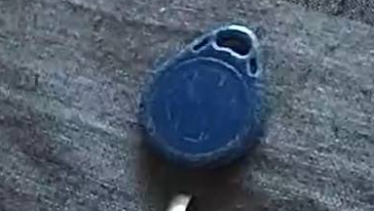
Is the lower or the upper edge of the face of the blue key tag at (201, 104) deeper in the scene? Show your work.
Normal (right, down, forward): [-0.22, -0.39, -0.89]
Result: upper

